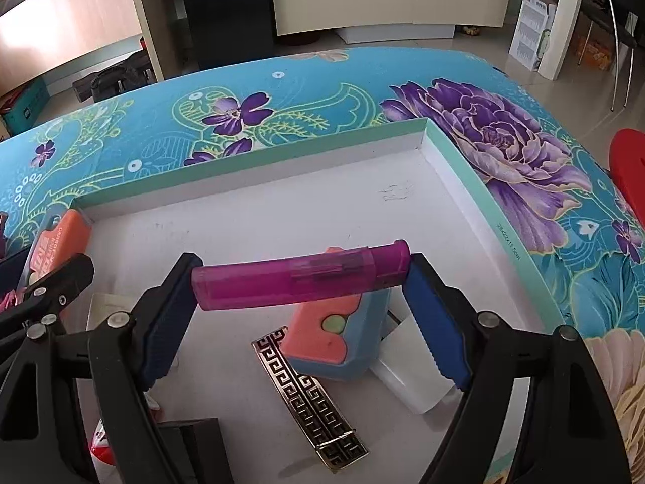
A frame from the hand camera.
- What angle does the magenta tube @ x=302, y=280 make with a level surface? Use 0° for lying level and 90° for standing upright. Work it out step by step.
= Ends: left x=192, y=292; right x=411, y=260
Axis, right to left (right, down, forward): [-0.98, 0.14, -0.14]
Up: [-0.01, -0.48, -0.88]
Result: 3 degrees
